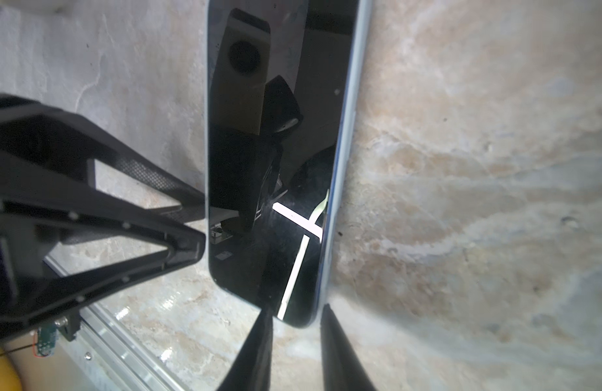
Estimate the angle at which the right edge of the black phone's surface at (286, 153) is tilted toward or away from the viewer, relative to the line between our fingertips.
Toward by 23°
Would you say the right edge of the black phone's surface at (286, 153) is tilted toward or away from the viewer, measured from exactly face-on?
Toward
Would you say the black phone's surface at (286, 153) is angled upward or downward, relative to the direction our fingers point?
Up
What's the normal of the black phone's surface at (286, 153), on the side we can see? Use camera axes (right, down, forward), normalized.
x=-0.36, y=0.23, z=-0.90
